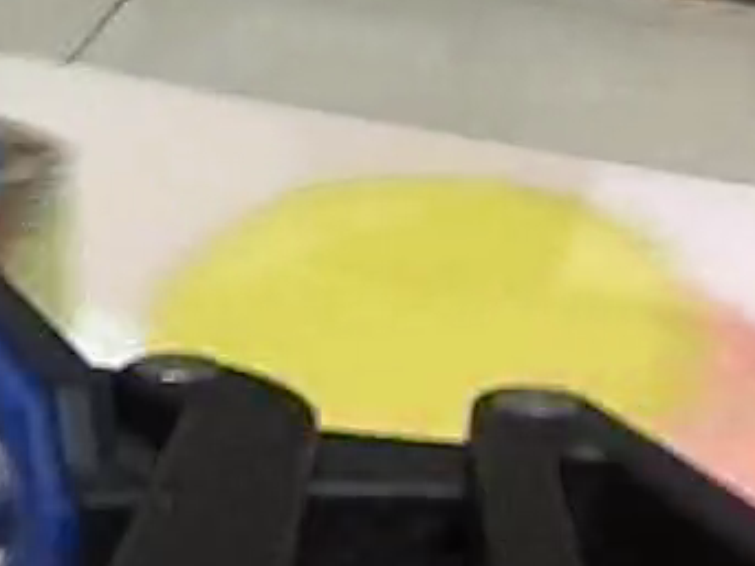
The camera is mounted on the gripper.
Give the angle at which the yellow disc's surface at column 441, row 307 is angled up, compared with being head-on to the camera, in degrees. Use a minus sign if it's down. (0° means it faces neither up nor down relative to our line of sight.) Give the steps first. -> Normal (right, down, forward): [0.04, -0.75, -0.65]
Result: 48
